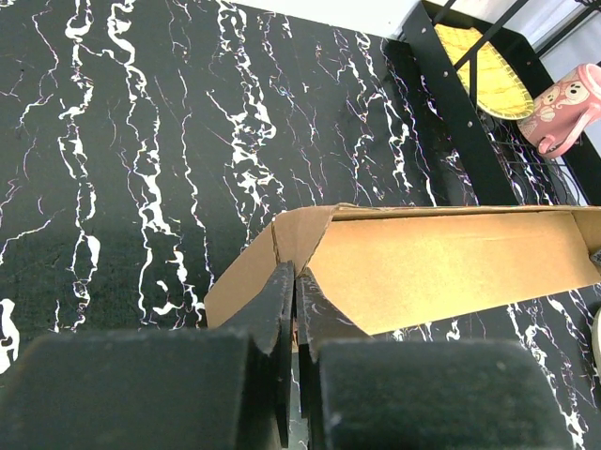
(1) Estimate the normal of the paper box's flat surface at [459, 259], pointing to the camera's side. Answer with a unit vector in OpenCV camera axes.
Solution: x=0.37, y=-0.37, z=-0.85
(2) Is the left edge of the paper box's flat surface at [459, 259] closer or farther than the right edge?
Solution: Closer
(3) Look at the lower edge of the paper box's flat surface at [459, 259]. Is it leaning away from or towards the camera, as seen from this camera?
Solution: Towards
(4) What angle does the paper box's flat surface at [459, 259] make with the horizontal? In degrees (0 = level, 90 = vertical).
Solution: 2 deg
